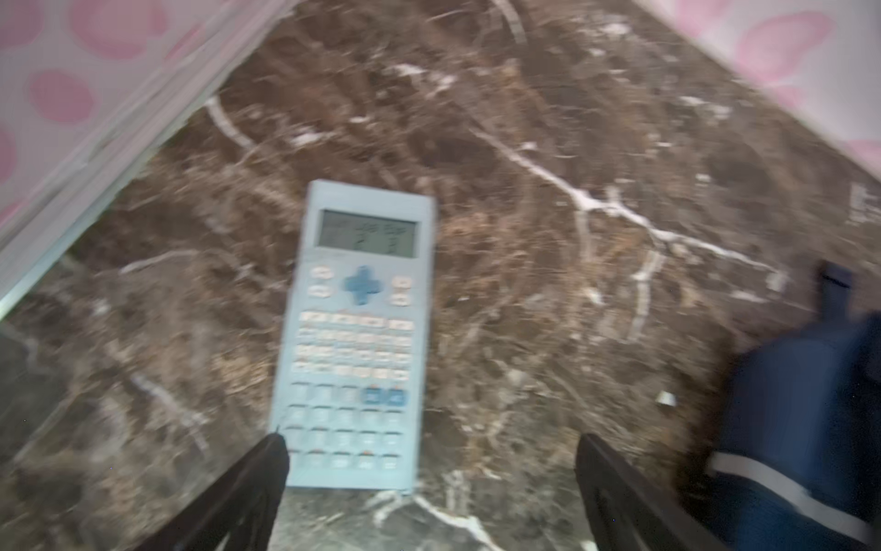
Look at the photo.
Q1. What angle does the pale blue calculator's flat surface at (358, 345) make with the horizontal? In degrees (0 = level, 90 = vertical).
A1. 0°

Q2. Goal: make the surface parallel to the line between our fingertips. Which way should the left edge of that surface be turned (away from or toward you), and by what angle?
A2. turn it away from me by 8°

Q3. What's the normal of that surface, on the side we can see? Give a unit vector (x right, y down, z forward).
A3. x=0.18, y=-0.20, z=-0.96

